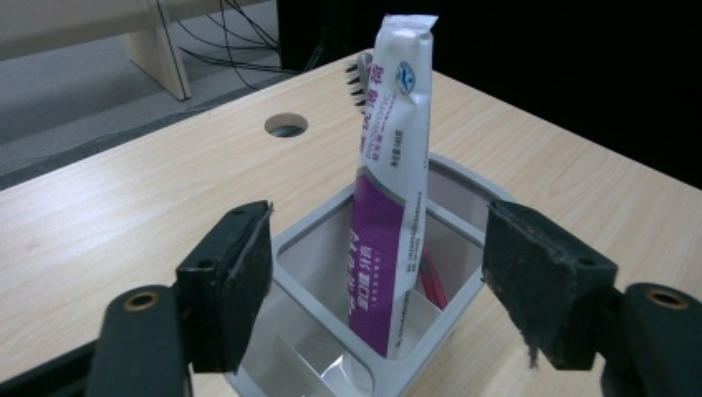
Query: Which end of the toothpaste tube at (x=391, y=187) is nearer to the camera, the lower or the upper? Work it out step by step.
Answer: Ends: upper (x=409, y=14); lower (x=372, y=354)
Axis, lower to upper (right, down, forward): (0.05, -0.90, -0.43)
Result: upper
